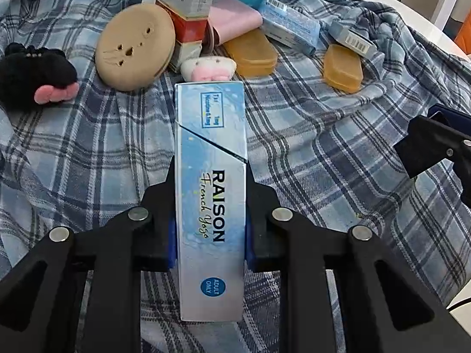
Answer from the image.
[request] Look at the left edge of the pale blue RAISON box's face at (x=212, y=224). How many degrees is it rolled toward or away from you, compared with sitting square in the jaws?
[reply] Toward by 1 degree
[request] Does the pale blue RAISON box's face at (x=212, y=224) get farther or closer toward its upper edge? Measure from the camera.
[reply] Closer
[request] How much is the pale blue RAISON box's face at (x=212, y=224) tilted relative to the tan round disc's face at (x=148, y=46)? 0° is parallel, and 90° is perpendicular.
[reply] 18 degrees
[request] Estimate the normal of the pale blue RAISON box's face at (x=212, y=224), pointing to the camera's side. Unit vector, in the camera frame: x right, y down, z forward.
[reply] x=0.14, y=0.14, z=-0.98
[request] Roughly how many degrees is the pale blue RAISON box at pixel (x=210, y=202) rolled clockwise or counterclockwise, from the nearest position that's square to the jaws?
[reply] CW by 1 degree
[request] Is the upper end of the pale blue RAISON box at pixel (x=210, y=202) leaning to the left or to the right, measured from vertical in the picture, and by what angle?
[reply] Right by 1 degree
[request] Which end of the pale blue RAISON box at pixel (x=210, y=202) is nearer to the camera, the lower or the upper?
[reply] Upper
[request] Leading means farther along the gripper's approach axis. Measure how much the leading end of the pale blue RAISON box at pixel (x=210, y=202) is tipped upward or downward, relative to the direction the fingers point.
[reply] Up by 65 degrees
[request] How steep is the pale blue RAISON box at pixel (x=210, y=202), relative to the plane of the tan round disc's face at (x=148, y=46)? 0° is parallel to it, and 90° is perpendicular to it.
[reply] 3 degrees
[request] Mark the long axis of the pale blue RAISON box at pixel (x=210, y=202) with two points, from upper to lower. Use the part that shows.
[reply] (x=212, y=80) and (x=208, y=322)
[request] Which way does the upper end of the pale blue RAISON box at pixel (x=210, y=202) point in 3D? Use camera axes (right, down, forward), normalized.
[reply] x=0.01, y=-0.99, z=-0.13
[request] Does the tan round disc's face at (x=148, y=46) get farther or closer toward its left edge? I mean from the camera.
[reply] Farther
